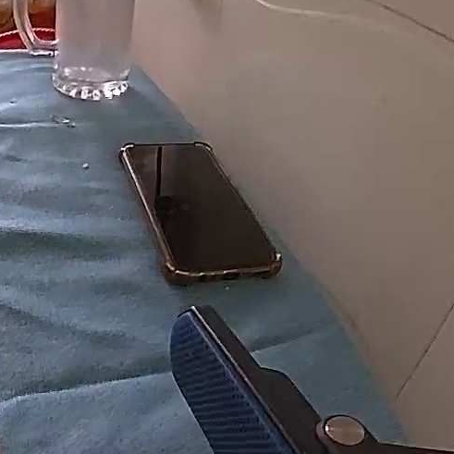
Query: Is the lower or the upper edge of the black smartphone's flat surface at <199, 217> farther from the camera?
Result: The upper edge
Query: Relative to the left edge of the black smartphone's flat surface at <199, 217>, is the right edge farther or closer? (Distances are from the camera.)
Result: Farther
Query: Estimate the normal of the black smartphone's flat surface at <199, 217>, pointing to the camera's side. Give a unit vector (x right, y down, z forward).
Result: (0.19, -0.81, -0.56)
